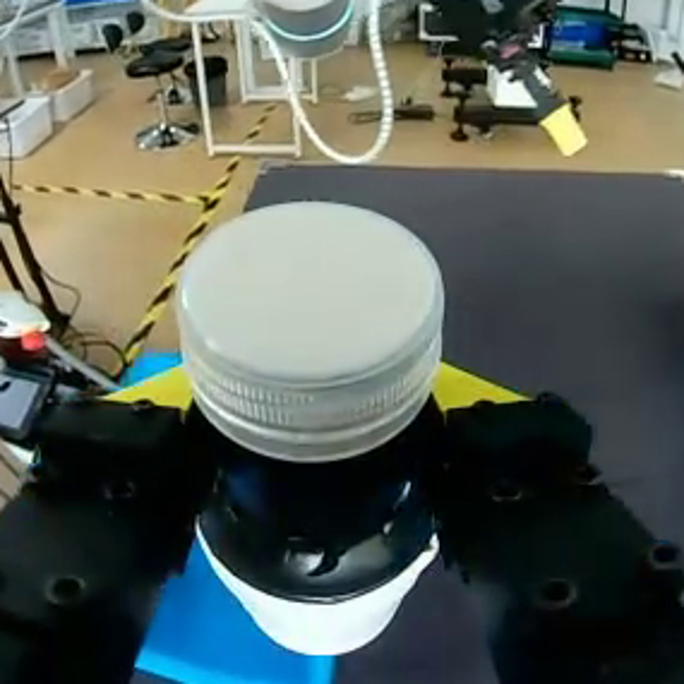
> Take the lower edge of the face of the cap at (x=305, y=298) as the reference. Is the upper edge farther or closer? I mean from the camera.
Farther.
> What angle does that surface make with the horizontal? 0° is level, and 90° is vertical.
6°.
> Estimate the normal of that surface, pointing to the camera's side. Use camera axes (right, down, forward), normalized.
(0.02, -0.58, -0.81)
